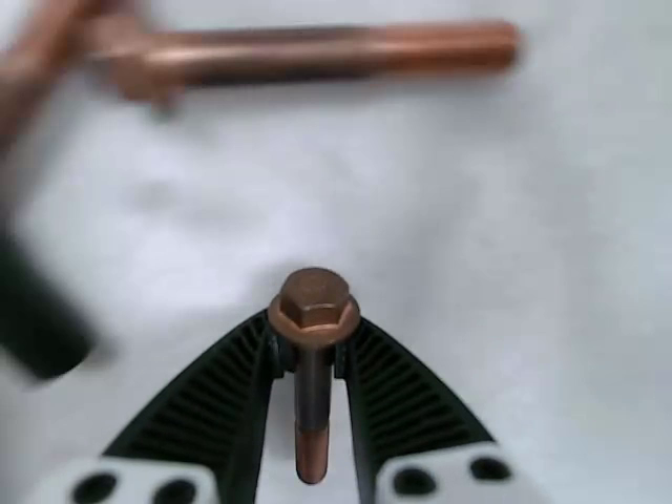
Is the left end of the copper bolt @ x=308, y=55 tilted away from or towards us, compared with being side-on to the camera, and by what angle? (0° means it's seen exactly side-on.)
3 degrees towards us.
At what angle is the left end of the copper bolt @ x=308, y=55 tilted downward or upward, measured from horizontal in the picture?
3 degrees downward.
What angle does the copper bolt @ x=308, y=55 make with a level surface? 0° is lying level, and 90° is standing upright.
3 degrees.
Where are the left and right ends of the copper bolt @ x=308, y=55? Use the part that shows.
x=93, y=68 and x=518, y=43
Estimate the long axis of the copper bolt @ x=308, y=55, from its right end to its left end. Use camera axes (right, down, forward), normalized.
(-0.99, 0.09, -0.07)
